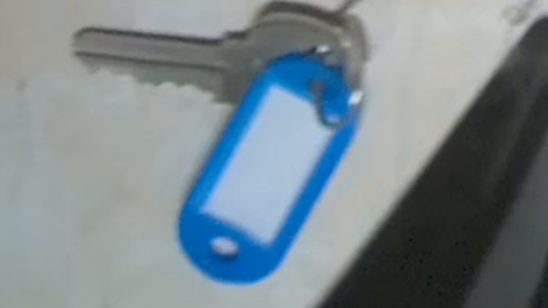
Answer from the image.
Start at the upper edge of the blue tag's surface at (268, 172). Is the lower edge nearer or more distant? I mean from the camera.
more distant
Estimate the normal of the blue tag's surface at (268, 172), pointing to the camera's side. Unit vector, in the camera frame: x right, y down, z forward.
x=-0.39, y=0.58, z=-0.72
